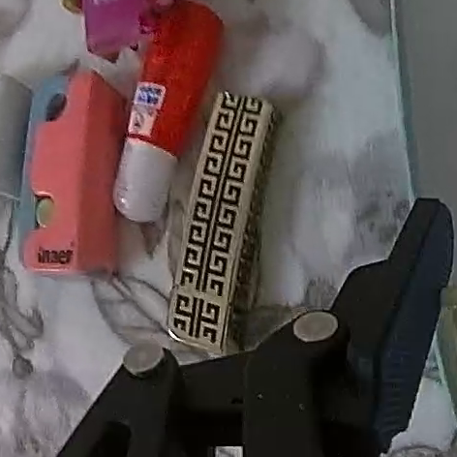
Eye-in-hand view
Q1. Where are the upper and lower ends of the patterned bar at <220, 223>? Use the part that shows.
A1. <248, 93> and <203, 354>

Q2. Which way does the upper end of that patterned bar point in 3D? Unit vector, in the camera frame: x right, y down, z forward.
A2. [0.21, -0.97, 0.08]

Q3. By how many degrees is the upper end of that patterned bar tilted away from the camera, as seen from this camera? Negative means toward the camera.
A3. 5

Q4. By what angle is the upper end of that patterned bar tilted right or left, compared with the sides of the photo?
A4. 10 degrees right

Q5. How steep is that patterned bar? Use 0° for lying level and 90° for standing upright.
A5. 1 degree

